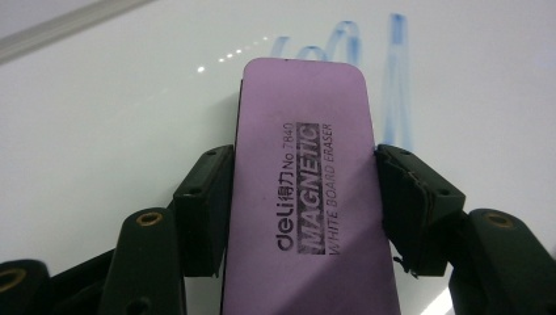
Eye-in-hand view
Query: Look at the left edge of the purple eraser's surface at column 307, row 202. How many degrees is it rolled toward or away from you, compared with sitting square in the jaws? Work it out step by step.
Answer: Normal (right, down, forward): x=0.05, y=-0.42, z=-0.90
Line between the fingertips: x=1.00, y=0.00, z=0.00
Result: 3 degrees toward me
